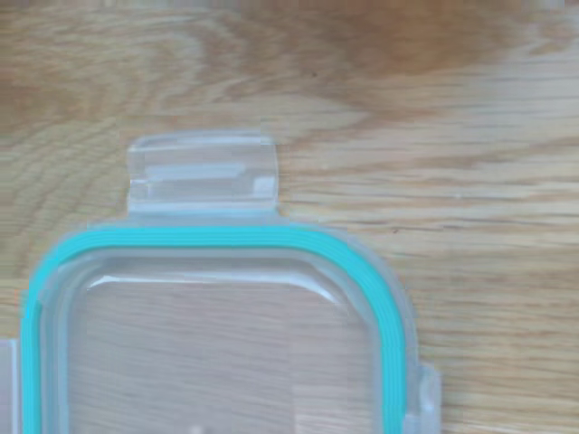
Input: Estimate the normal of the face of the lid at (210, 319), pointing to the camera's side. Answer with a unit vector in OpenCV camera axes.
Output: [-0.27, 0.00, -0.96]
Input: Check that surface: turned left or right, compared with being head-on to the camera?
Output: Left.
